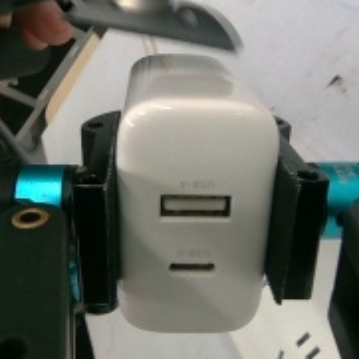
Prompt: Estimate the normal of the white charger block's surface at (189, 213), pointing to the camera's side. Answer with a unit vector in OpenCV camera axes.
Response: x=0.10, y=0.39, z=-0.91

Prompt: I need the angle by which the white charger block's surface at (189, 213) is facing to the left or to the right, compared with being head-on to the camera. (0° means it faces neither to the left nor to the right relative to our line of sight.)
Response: 8 deg right

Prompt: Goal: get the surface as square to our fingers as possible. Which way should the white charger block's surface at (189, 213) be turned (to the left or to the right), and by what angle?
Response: 0 deg

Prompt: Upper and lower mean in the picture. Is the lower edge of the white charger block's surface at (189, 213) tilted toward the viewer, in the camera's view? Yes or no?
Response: No

